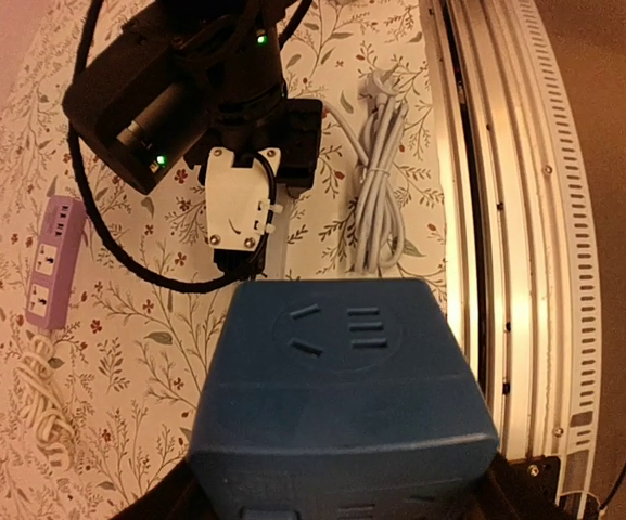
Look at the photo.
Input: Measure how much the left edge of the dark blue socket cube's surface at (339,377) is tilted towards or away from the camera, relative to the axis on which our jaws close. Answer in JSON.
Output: {"direction": "towards", "degrees": 1}
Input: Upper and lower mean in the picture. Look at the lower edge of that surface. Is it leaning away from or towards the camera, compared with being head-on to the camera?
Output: Towards.
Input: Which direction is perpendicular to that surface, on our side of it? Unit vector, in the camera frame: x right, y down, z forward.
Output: [-0.02, -0.87, -0.49]
